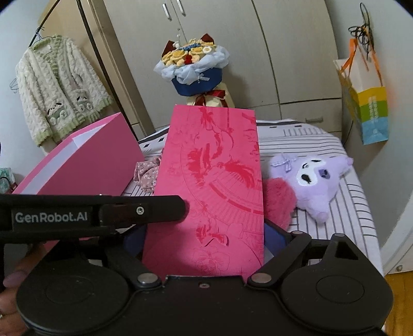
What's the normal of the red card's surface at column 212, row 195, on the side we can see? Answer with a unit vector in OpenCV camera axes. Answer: [0.01, -0.54, -0.84]
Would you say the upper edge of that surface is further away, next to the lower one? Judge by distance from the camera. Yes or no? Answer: Yes
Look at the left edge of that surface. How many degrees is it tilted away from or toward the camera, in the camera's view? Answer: 2 degrees toward the camera
